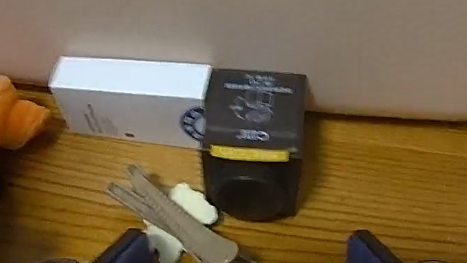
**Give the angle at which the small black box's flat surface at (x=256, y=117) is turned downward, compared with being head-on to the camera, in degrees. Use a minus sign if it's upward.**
-45

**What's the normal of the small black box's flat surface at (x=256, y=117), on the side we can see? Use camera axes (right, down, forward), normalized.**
[-0.01, -0.68, -0.73]

